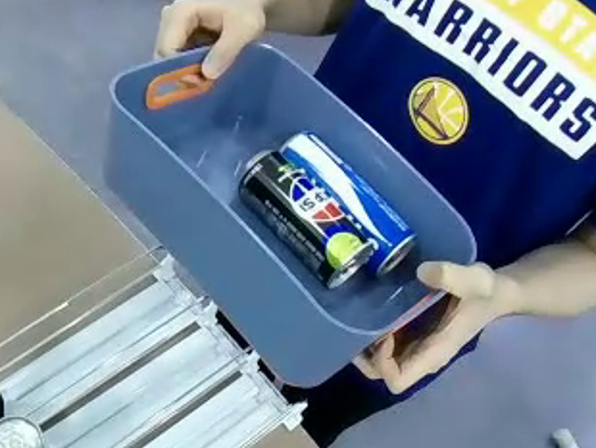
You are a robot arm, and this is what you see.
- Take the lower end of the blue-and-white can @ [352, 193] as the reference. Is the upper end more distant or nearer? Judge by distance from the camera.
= more distant
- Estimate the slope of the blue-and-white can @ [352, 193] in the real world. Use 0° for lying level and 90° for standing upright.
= 0°
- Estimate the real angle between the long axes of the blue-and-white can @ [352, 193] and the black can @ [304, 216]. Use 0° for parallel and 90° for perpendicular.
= 2°
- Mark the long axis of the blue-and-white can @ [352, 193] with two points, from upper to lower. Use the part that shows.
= [293, 135] and [410, 253]
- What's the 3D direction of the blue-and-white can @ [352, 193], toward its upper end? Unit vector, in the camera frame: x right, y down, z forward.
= x=-0.67, y=-0.69, z=0.27
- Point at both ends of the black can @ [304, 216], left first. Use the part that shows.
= [248, 163] and [358, 270]
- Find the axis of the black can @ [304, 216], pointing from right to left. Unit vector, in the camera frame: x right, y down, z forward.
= x=-0.69, y=-0.67, z=0.27
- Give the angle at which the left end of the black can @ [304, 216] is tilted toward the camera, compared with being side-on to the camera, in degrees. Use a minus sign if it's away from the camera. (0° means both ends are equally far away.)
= -16
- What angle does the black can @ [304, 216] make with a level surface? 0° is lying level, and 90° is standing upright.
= 1°
